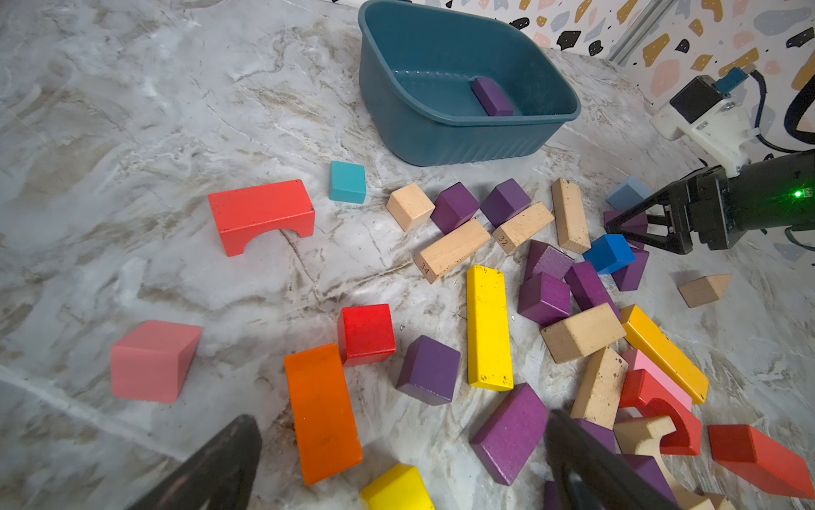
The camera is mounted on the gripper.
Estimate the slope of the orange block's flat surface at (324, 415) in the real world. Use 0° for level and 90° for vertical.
3°
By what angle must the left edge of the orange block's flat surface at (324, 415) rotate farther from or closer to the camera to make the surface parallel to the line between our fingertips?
Turn it 16° farther from the camera
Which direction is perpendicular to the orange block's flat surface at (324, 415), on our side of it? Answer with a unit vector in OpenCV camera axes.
x=0.28, y=-0.50, z=-0.82
